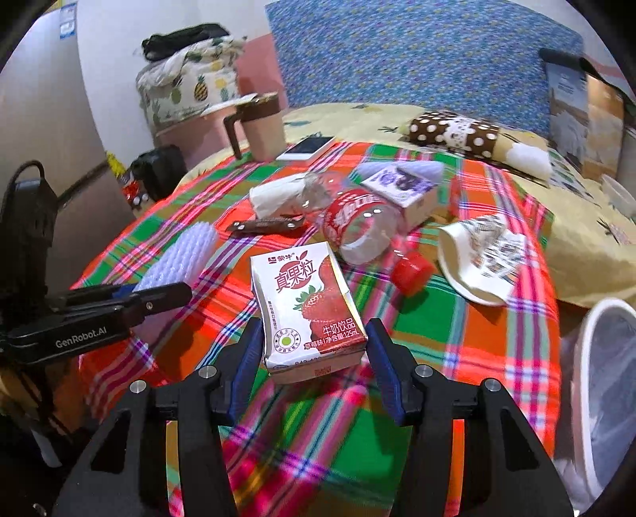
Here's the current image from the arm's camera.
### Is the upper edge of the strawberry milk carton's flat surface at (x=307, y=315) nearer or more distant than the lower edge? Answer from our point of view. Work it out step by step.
Normal (right, down, forward): [-0.06, -0.64, -0.76]
Result: More distant

